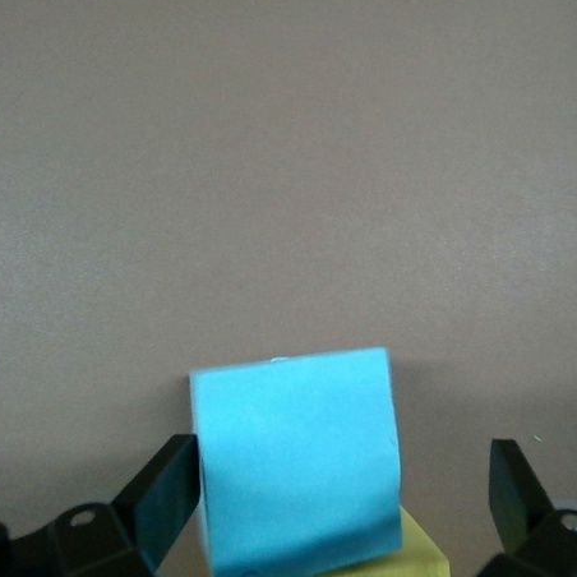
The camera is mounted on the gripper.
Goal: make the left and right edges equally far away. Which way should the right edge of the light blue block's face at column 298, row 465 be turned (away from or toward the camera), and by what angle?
turn it toward the camera by 2°

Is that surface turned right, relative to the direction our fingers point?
yep

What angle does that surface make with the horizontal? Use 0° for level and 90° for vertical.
2°

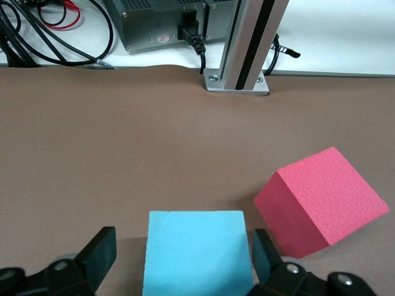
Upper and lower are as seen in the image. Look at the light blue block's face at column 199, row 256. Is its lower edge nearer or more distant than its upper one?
nearer

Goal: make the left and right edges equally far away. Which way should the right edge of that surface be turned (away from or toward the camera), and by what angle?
turn it toward the camera by 6°

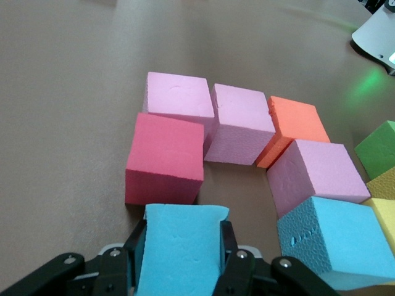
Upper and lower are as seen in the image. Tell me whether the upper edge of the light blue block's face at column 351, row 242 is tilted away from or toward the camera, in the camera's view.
away

